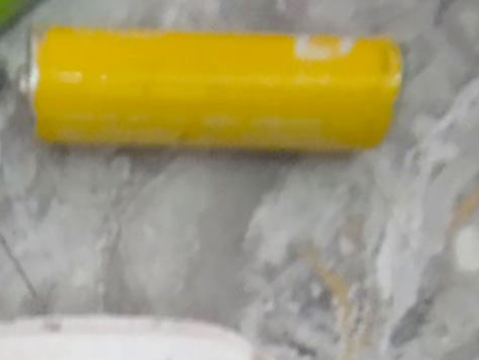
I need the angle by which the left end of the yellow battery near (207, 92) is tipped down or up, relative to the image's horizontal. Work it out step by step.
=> Ends: left (28, 86); right (398, 97)
Result: up by 2 degrees
